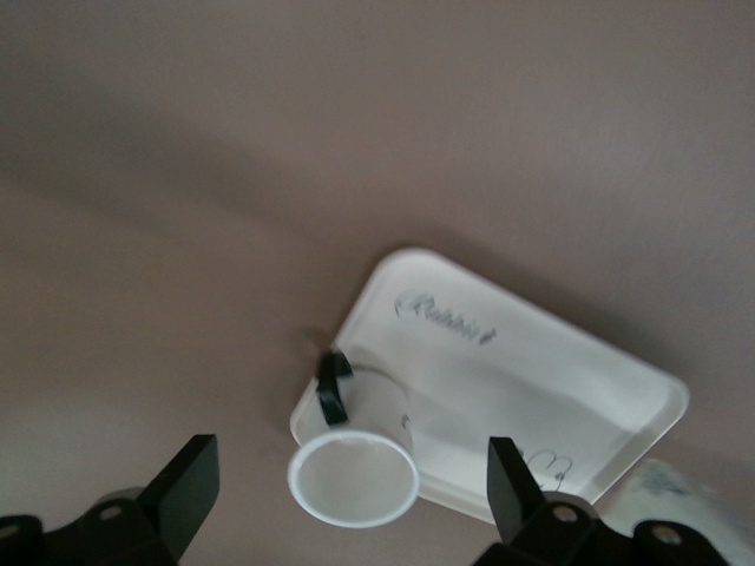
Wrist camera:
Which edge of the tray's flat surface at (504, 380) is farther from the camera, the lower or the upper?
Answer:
lower
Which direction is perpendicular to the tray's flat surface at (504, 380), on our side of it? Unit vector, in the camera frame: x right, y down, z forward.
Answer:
[-0.01, 0.41, -0.91]
